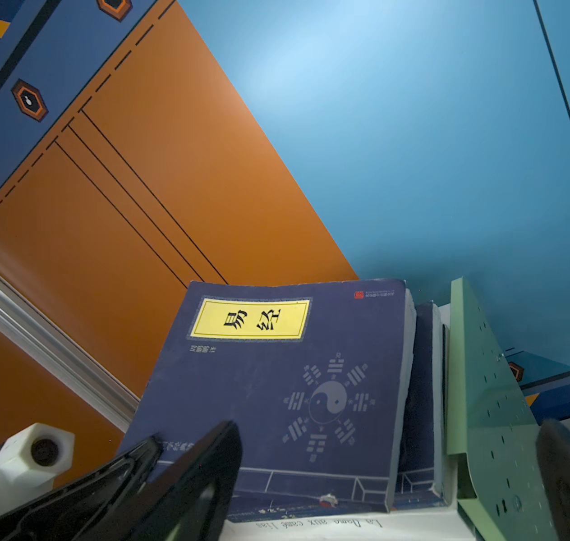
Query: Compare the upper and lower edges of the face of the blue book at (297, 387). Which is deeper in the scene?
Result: upper
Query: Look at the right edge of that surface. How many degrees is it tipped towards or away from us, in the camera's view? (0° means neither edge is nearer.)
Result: 23° towards
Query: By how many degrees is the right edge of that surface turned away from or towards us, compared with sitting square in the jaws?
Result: 8° towards
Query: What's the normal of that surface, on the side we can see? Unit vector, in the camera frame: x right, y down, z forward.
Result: (-0.40, -0.53, -0.75)
